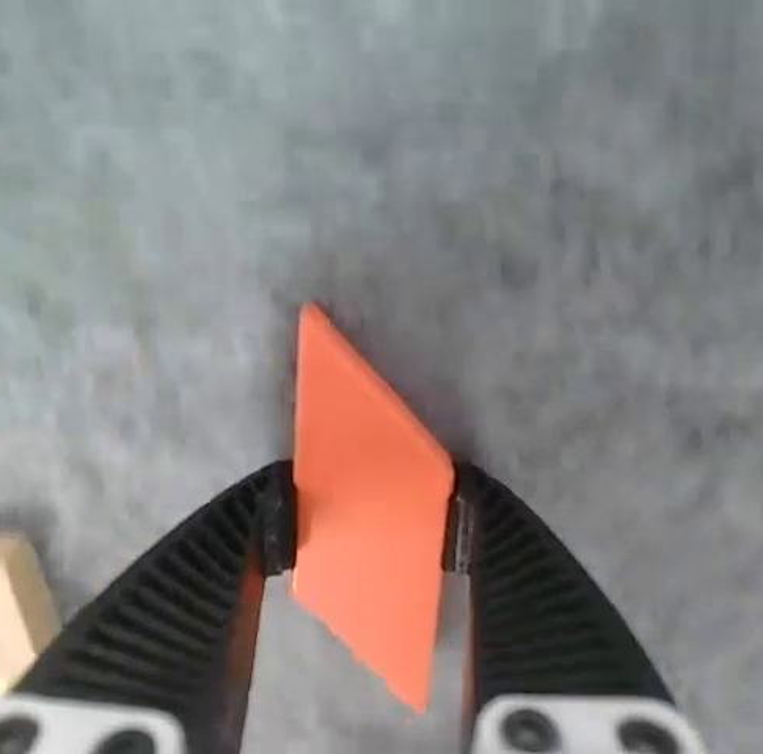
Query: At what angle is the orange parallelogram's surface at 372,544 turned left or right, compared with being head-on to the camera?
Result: Left by 5°.
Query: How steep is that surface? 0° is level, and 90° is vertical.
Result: 4°.
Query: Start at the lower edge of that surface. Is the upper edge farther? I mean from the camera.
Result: No.
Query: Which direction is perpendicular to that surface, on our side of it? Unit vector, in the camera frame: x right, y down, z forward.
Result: [-0.06, 0.38, -0.92]
